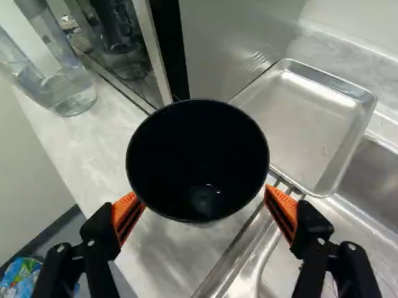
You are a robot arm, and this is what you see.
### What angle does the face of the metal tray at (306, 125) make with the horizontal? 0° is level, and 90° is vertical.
3°

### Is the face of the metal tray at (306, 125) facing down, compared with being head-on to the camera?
no

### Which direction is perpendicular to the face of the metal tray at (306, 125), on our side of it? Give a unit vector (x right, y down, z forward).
[-0.08, -0.55, -0.83]

